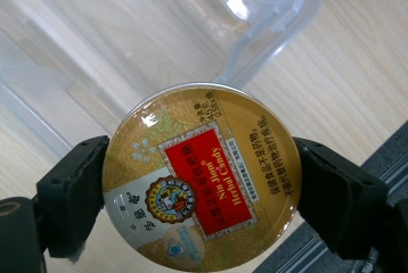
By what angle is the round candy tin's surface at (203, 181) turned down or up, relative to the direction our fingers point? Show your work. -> Normal (right, down, forward): [0.09, 0.20, -0.97]
Fingers: [-0.11, -0.31, 0.94]
Result: 6 degrees up
